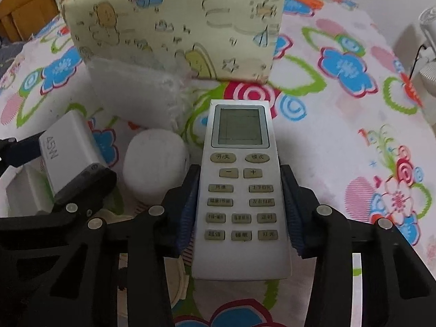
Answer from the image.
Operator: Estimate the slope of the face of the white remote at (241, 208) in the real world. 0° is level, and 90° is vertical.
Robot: 12 degrees
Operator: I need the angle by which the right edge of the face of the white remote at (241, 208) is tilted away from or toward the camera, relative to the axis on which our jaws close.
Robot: 1 degree toward
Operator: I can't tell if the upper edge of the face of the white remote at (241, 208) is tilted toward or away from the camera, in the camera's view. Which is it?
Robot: away
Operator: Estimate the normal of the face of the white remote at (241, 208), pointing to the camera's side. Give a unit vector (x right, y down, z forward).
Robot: (-0.10, -0.55, -0.83)
